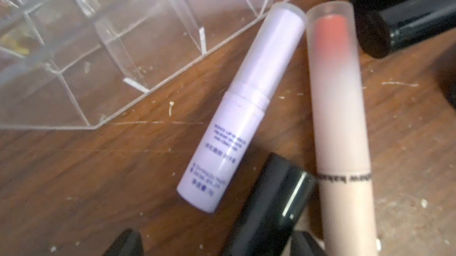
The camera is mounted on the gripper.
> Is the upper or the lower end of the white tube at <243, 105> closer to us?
Lower.
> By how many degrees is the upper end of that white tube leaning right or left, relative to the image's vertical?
28° right.
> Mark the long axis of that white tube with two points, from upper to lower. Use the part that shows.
<295, 6> and <191, 204>
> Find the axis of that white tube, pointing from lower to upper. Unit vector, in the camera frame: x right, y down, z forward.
[0.49, -0.87, 0.07]
